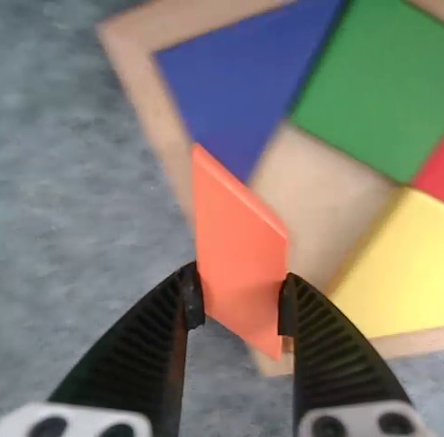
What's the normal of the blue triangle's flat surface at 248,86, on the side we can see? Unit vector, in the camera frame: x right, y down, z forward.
x=-0.13, y=0.46, z=-0.88
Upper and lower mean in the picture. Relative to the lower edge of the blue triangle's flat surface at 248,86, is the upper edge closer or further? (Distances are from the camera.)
Closer.
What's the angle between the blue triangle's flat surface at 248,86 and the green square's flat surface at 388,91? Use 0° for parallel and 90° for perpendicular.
1°.
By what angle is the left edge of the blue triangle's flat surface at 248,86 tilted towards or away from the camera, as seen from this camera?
Away by 4°.
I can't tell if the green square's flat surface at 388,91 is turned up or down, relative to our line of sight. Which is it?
Down.
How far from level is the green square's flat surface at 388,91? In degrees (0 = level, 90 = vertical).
0°.
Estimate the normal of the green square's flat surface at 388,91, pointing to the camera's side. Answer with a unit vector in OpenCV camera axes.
x=-0.12, y=0.45, z=-0.88
